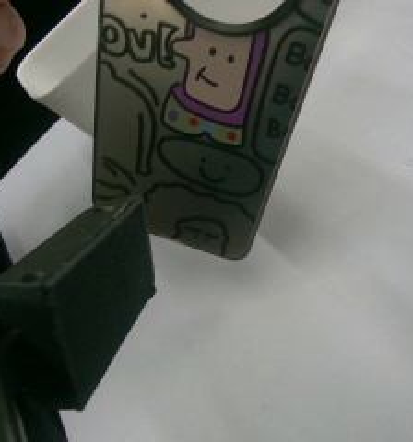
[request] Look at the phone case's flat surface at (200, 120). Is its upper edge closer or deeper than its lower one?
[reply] closer
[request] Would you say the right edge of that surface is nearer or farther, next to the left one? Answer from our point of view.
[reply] nearer
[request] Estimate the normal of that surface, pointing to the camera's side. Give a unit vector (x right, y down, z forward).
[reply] [-0.29, 0.55, -0.79]
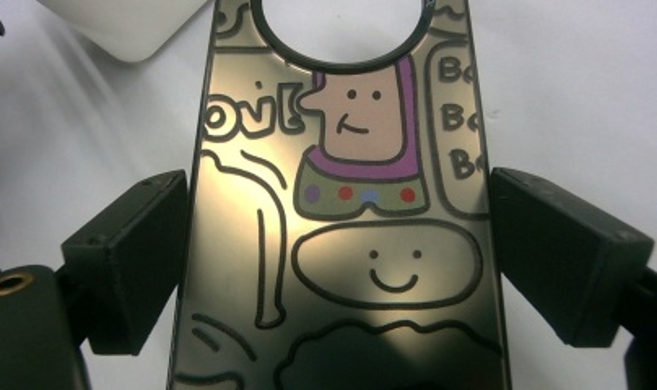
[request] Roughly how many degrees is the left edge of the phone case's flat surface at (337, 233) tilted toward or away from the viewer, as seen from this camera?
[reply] 1 deg toward the viewer
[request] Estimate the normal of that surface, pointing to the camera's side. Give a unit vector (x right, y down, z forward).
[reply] [-0.01, -0.26, -0.97]
